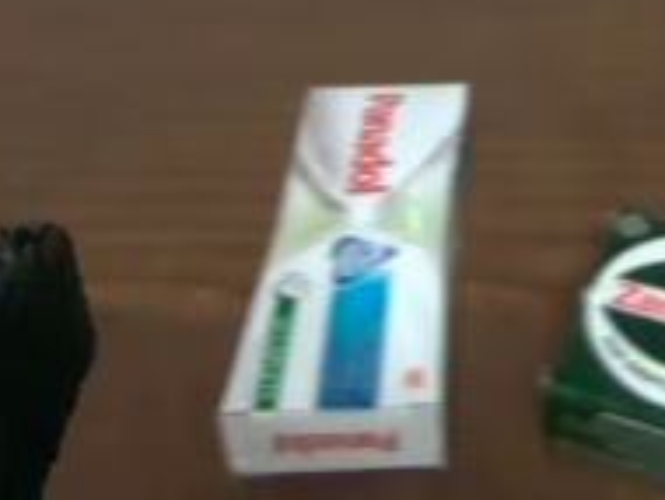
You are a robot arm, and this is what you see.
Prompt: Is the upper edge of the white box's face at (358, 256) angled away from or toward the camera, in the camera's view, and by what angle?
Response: away by 44°

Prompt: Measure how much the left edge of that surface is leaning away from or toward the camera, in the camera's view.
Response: away by 13°

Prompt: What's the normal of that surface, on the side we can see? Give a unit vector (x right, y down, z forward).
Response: (-0.18, -0.69, -0.70)

